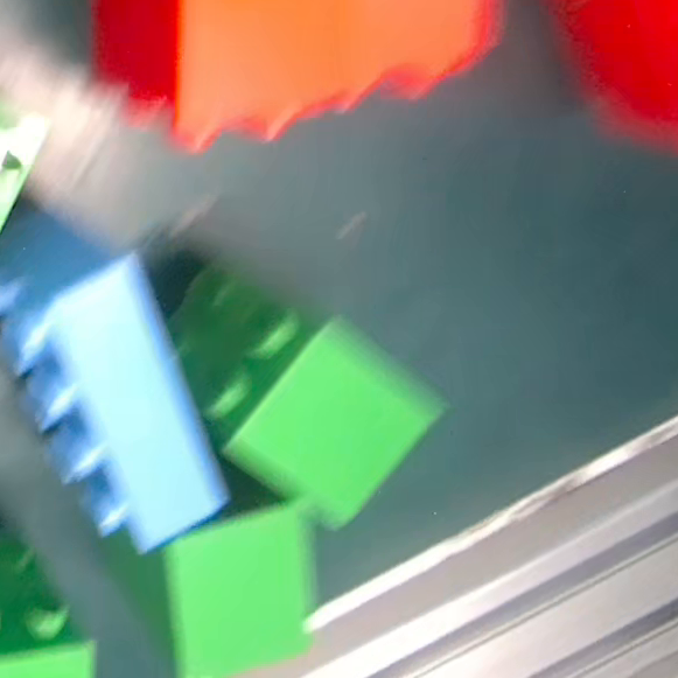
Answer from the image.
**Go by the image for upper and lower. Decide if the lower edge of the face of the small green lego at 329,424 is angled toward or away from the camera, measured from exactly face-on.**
Away from the camera.

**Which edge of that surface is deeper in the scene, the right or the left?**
The right edge.

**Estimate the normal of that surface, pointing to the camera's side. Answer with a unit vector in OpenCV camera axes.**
x=0.59, y=0.45, z=-0.67

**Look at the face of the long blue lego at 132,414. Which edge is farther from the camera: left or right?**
The right edge.

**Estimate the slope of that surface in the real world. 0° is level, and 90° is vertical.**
2°.

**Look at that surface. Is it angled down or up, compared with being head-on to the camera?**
Down.

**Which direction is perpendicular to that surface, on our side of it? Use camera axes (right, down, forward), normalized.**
x=0.66, y=0.41, z=-0.63

